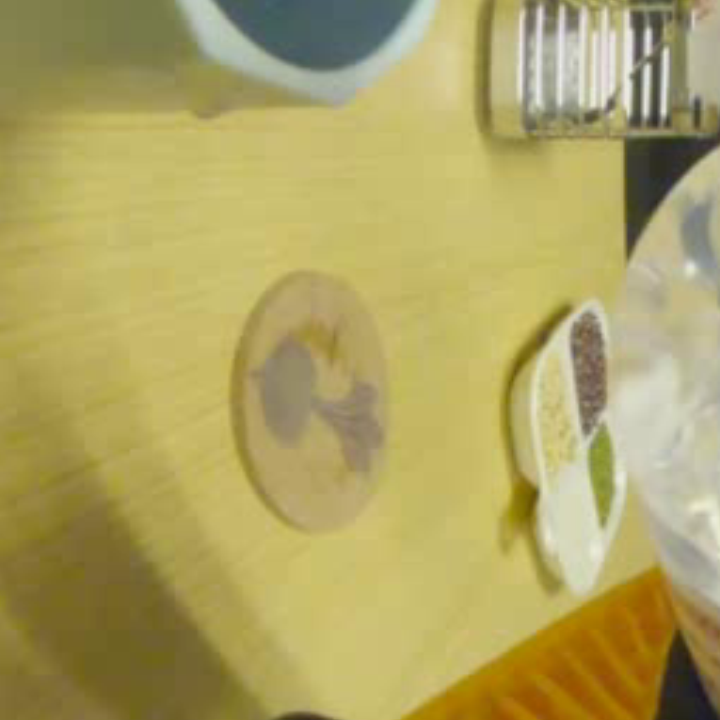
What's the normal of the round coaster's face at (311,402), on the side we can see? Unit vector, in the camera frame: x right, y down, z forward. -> x=0.85, y=0.02, z=-0.53
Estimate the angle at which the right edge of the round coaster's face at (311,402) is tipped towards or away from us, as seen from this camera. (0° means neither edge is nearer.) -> Away by 55 degrees.
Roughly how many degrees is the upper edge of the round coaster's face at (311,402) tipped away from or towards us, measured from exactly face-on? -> Towards by 4 degrees.
